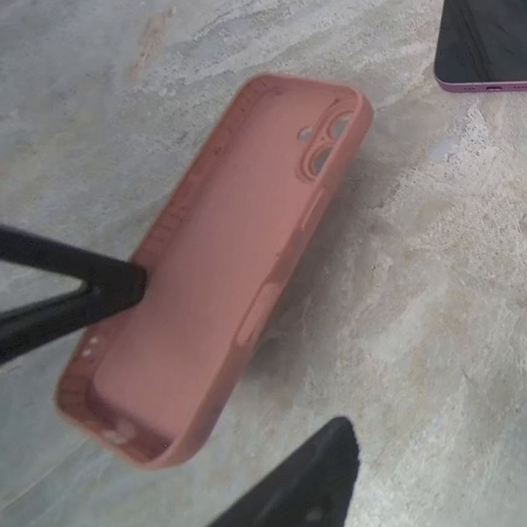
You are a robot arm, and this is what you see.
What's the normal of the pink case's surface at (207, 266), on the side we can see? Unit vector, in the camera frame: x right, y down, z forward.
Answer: (-0.66, -0.29, -0.69)
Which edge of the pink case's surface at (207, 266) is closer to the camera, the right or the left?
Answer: right
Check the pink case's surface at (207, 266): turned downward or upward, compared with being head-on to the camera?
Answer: up
